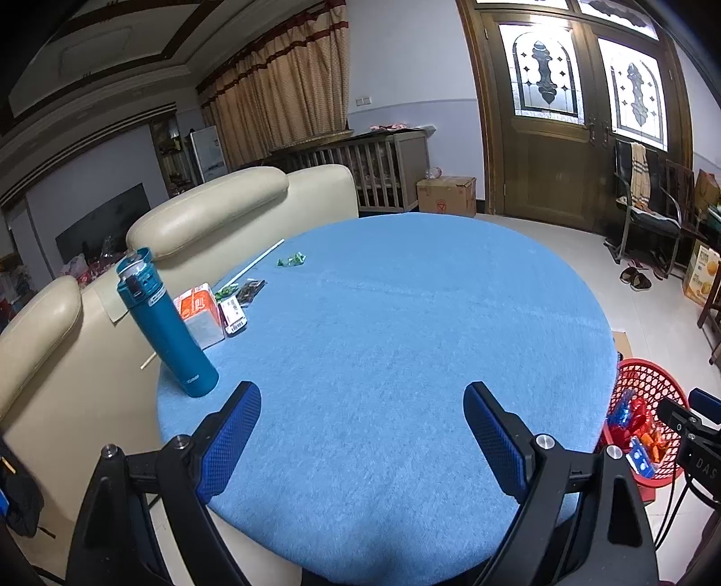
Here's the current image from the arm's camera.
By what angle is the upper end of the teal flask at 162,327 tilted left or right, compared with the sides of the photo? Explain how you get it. Ends: upper 124,256; lower 208,393
Result: Left by 32°.
